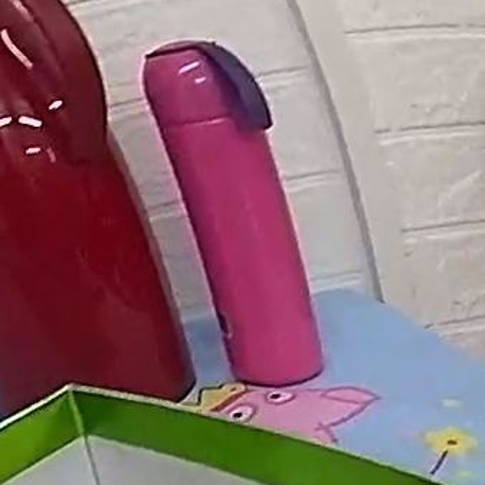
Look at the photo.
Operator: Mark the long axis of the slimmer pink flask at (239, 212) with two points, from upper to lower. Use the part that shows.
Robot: (184, 43) and (277, 385)
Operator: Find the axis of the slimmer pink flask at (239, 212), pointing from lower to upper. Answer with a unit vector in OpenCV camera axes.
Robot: x=-0.17, y=-0.95, z=-0.25
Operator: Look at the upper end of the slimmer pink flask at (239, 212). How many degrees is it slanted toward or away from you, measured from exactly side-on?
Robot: 13° toward
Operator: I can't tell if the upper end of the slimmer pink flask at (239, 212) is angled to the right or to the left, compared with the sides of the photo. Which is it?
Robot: left
